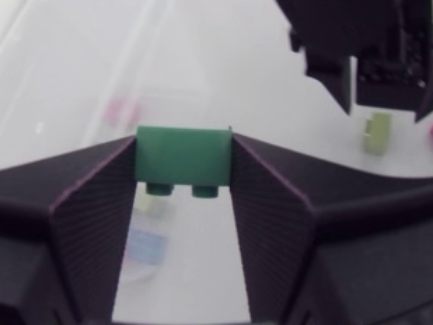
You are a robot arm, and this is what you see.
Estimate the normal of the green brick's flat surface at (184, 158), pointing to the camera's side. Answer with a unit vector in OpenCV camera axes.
[0.08, 0.08, -0.99]

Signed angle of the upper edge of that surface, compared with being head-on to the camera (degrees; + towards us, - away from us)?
4

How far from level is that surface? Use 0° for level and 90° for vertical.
31 degrees

